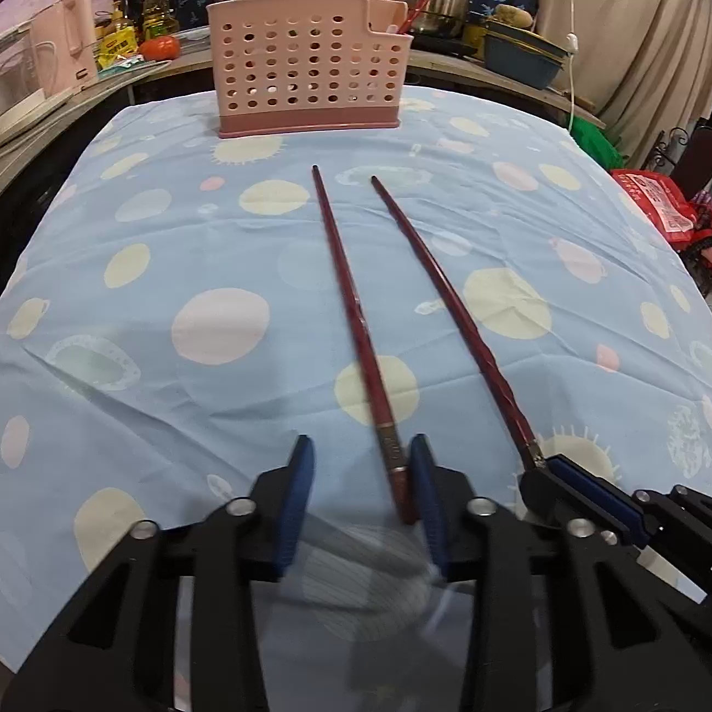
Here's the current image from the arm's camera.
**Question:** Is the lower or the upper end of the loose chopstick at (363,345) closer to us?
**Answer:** the lower end

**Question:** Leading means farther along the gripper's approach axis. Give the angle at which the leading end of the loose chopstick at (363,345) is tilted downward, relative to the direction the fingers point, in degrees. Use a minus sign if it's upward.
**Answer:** -45

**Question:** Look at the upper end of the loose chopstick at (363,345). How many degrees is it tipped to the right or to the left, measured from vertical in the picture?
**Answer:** to the left by 15 degrees

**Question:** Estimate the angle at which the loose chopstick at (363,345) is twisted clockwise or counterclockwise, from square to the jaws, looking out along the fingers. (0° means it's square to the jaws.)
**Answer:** counterclockwise by 18 degrees

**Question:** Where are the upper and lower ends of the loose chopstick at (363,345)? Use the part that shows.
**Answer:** (314,166) and (411,525)

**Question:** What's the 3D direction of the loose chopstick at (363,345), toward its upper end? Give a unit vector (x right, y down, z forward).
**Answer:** (-0.22, -0.85, 0.48)

